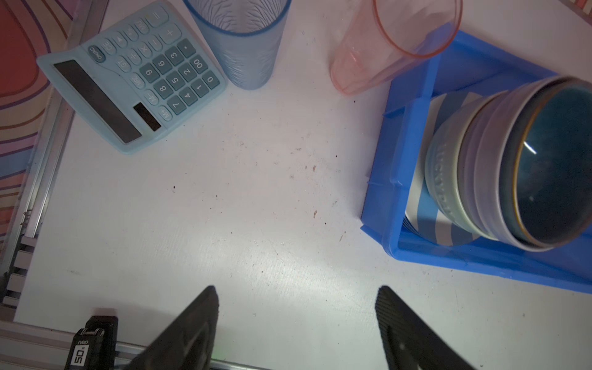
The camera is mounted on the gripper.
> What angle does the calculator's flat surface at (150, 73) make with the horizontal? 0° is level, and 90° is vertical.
8 degrees
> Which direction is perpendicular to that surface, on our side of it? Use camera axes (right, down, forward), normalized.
[0.28, 0.01, -0.96]
